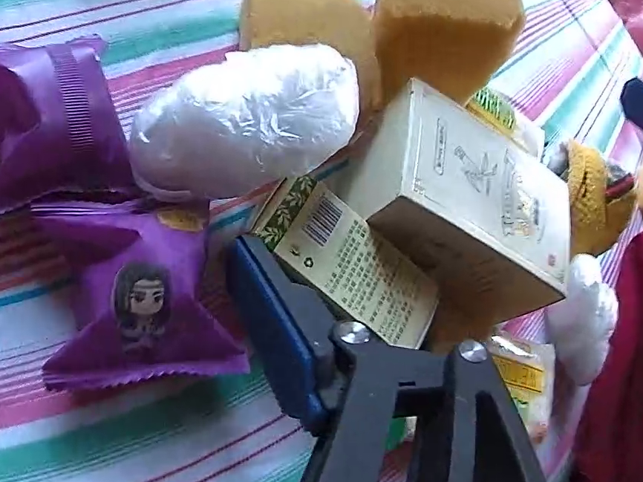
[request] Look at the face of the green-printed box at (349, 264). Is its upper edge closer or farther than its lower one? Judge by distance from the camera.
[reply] Farther
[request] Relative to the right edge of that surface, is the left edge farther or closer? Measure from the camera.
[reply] Closer
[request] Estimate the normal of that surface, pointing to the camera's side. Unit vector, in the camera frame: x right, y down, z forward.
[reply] [0.48, -0.27, -0.84]
